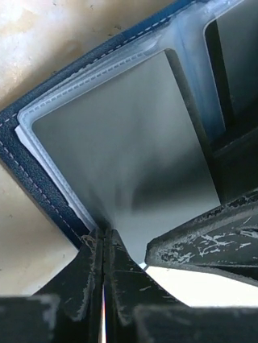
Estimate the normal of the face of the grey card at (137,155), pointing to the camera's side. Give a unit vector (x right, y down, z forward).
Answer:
x=0.29, y=0.37, z=-0.88
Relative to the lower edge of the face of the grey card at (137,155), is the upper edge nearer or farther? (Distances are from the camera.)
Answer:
nearer
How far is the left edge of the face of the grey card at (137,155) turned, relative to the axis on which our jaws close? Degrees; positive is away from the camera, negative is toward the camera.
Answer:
-13
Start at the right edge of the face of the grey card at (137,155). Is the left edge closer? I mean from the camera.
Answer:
yep
